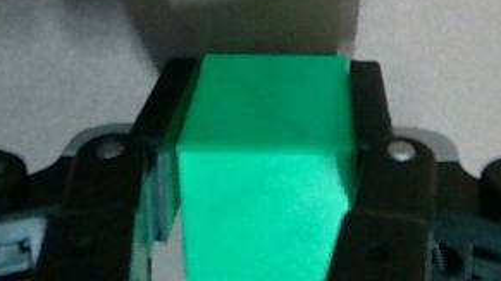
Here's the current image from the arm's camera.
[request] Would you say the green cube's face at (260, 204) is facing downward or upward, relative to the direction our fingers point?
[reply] Downward
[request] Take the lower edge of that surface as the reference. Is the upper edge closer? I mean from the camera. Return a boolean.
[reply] True
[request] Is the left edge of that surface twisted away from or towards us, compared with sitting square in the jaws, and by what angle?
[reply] 2° towards us
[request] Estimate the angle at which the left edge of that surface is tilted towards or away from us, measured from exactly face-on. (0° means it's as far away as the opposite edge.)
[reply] 2° away from us
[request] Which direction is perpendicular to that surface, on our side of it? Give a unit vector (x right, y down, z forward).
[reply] x=-0.05, y=0.62, z=-0.78
